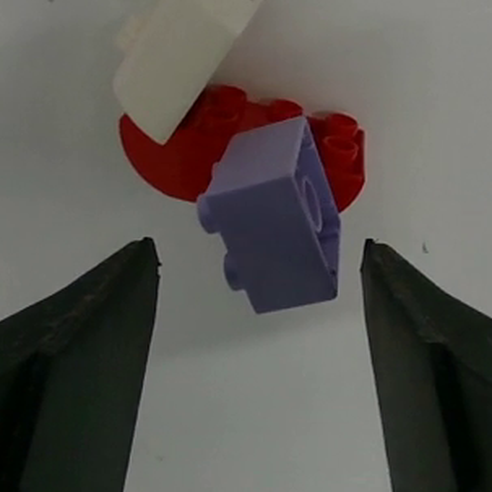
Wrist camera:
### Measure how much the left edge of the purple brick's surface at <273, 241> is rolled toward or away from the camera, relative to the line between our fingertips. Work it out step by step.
Normal (right, down, forward): [-0.12, 0.50, -0.86]
Line between the fingertips: [1.00, -0.01, -0.06]
Result: away by 4 deg

